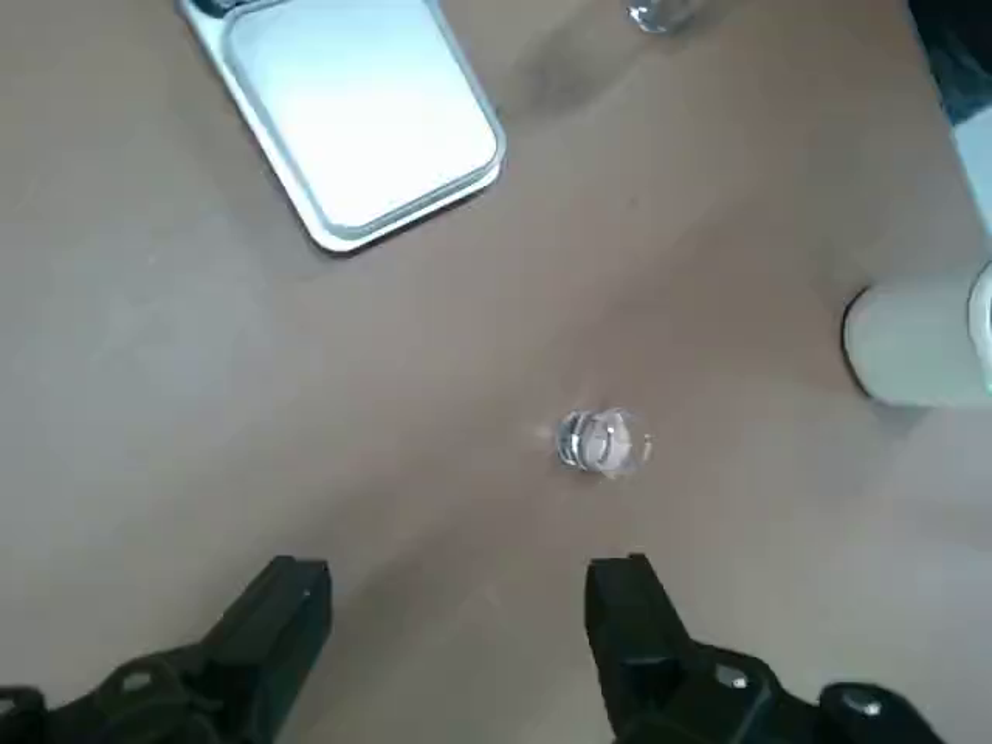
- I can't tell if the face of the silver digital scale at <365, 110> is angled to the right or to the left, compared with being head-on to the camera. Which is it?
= To the right.
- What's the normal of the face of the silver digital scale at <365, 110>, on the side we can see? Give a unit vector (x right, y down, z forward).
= (0.37, 0.00, -0.93)
